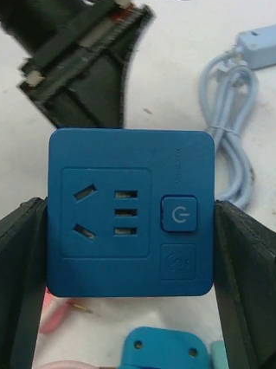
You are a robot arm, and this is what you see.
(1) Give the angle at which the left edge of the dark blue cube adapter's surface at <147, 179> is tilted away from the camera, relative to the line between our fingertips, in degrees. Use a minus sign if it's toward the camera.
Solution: -3
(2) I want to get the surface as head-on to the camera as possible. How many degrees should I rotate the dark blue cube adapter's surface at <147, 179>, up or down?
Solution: turn it up by 2 deg
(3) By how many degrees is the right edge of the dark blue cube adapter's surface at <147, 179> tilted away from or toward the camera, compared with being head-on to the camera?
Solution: away from the camera by 5 deg
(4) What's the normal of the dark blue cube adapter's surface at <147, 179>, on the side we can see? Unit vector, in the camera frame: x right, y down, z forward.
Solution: (0.06, 0.05, -1.00)
